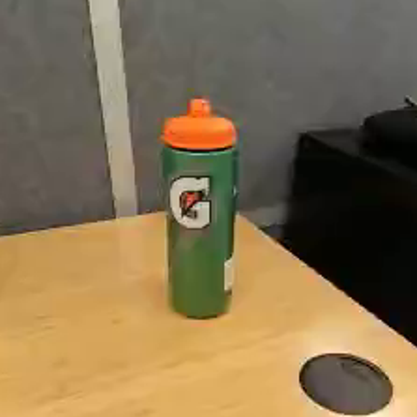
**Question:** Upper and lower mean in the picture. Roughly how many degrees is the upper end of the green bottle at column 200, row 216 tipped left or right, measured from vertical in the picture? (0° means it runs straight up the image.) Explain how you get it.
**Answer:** Ends: upper column 198, row 100; lower column 202, row 317
Result: 1 degree left.

